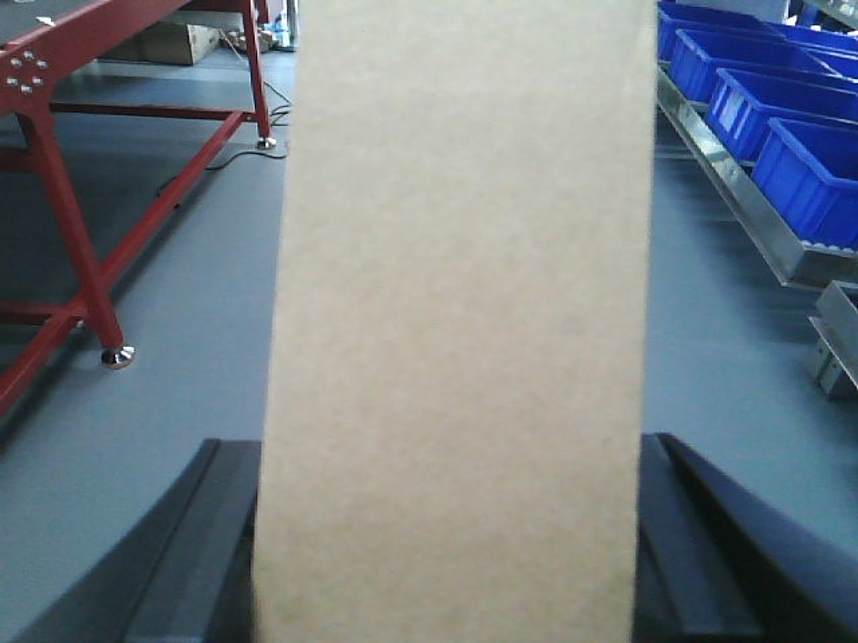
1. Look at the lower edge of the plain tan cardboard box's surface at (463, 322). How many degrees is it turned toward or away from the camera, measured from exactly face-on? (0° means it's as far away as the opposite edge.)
3 degrees toward
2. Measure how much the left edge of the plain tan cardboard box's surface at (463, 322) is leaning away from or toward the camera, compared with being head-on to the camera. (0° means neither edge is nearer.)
3 degrees toward
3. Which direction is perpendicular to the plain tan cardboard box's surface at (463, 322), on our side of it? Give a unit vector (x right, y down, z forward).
(-0.01, -0.06, -1.00)
